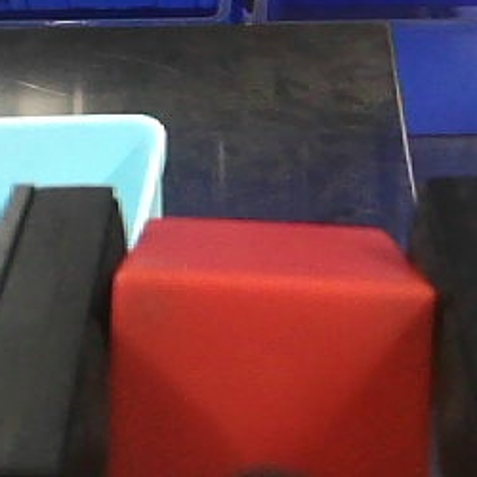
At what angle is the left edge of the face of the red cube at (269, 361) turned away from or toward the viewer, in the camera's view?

5 degrees toward

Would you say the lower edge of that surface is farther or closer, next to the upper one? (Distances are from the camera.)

Farther

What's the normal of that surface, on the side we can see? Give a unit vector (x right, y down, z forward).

x=0.04, y=0.41, z=-0.91

